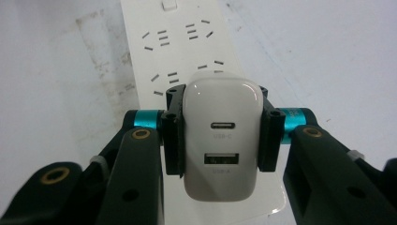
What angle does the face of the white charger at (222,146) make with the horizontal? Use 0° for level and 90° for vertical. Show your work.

Normal (right, down, forward): x=0.00, y=0.20, z=-0.98
Up: x=0.00, y=-0.27, z=-0.96
Result: 27 deg

